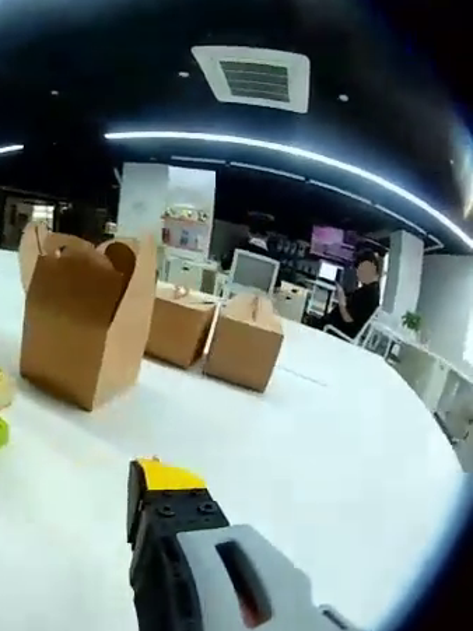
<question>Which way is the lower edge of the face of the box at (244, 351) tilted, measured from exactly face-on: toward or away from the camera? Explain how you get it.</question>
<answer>Normal (right, down, forward): [0.00, 0.19, -0.98]
Result: away</answer>
